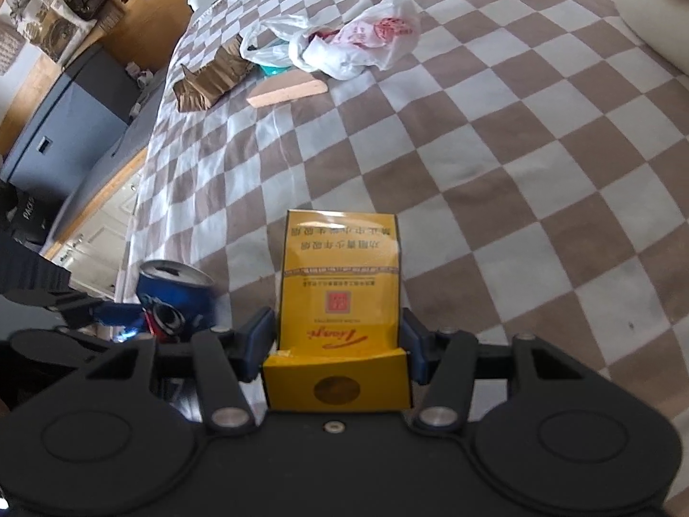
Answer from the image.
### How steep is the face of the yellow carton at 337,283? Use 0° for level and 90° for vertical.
23 degrees

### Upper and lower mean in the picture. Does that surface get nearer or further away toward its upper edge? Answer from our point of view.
further away

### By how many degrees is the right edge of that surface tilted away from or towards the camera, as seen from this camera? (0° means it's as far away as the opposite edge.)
5 degrees towards

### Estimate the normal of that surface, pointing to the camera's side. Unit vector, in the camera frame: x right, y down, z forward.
(-0.06, -0.43, -0.90)

